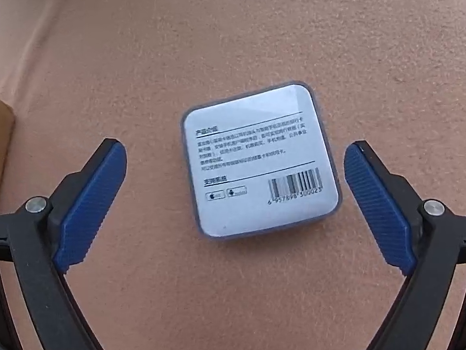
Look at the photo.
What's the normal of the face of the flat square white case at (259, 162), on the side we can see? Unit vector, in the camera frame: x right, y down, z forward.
[-0.21, -0.08, -0.97]
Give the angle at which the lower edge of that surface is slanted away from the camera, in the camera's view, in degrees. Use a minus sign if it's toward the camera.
-7
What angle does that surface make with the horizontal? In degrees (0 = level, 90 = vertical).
0 degrees
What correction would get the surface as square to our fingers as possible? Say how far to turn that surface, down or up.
turn it 41 degrees down
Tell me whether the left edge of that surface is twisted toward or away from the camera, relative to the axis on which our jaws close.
away from the camera
